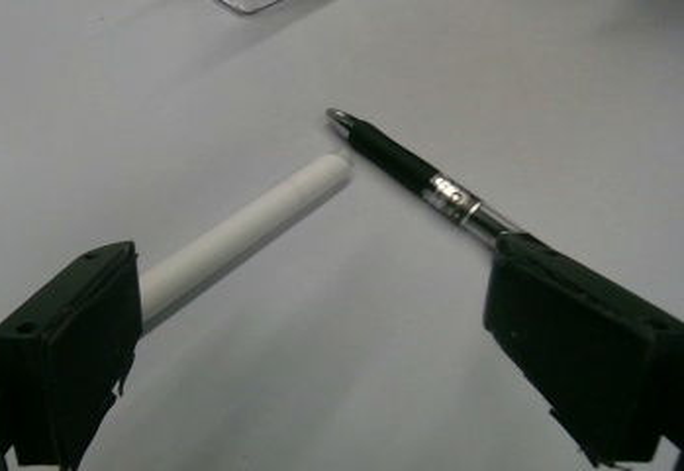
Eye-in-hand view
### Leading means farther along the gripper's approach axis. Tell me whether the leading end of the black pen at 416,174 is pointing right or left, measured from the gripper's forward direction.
Left.

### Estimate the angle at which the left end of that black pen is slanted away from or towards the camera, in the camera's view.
13° away.

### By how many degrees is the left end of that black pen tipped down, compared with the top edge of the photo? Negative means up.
-35

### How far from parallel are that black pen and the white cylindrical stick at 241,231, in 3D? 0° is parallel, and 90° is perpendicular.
87°.

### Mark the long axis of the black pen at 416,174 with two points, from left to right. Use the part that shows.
327,111 and 513,242

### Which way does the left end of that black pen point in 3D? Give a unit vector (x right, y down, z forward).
(-0.74, -0.62, 0.26)

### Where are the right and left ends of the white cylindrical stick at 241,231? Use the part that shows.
348,157 and 132,306

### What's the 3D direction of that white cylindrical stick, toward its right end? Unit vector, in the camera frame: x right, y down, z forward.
(0.69, -0.54, 0.47)

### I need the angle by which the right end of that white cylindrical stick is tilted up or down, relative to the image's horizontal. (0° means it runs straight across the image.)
35° up.

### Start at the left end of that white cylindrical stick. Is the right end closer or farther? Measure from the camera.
Farther.

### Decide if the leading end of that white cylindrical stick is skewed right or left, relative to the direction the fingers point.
Right.

